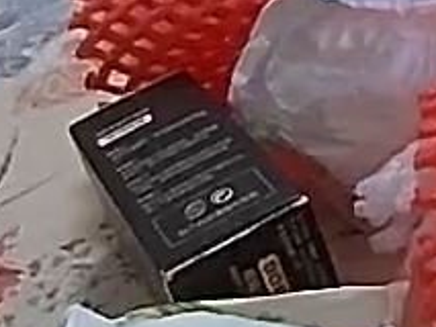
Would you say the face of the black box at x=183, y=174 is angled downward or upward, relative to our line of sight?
upward
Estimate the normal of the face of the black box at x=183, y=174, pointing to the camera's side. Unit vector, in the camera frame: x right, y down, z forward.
(-0.32, -0.79, -0.52)
